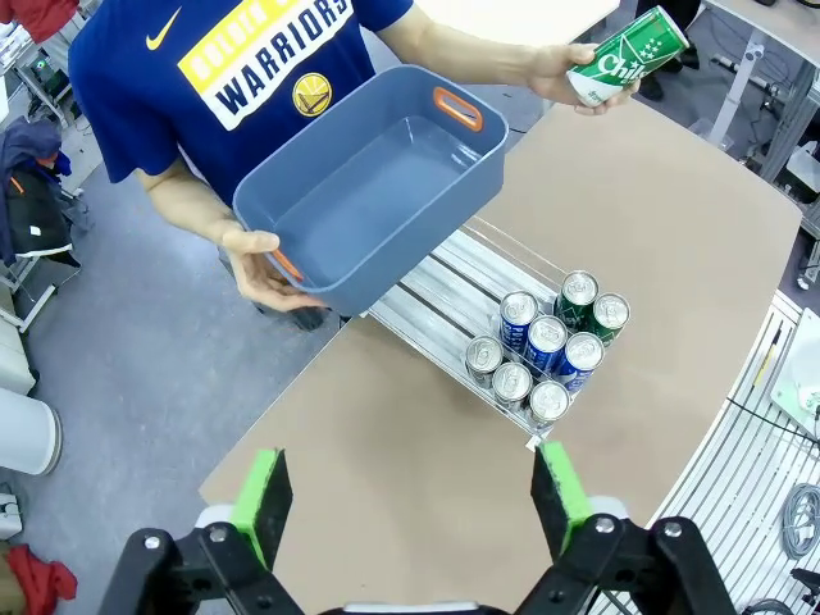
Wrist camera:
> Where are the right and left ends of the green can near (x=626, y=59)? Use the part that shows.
(x=674, y=22) and (x=578, y=96)
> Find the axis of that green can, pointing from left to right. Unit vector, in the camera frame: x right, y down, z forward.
(0.42, -0.23, -0.88)
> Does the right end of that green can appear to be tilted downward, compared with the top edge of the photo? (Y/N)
N
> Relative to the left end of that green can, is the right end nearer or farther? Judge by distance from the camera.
nearer
